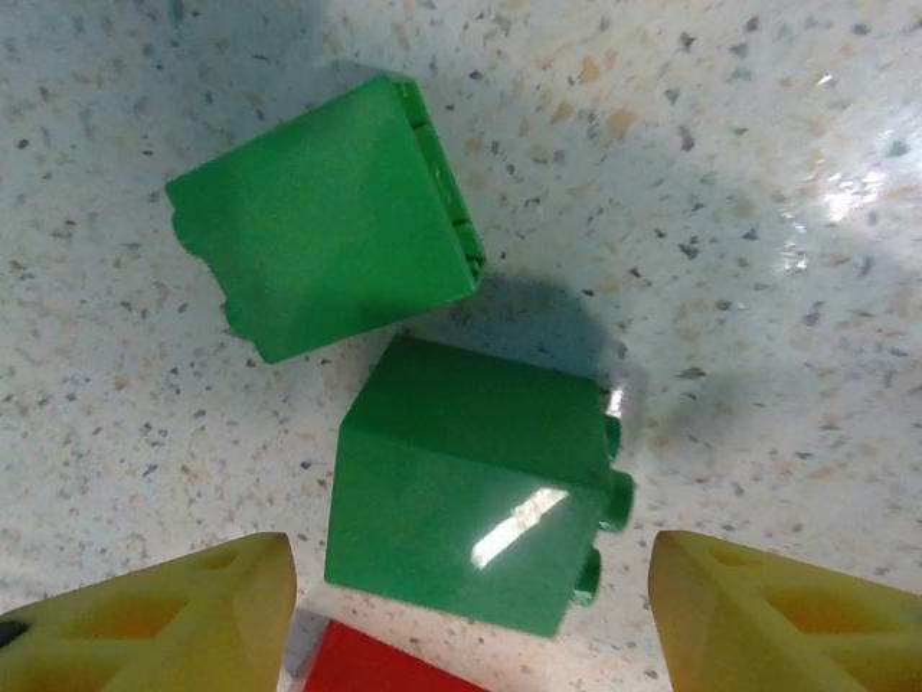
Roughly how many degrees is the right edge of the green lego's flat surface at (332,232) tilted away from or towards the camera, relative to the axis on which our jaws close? 8 degrees towards the camera
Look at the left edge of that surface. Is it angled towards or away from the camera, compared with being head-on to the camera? away from the camera
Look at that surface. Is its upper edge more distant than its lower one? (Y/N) N
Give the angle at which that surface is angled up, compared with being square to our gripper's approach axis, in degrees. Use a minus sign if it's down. 1
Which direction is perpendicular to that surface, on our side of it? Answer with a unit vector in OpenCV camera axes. x=-0.15, y=0.42, z=-0.90
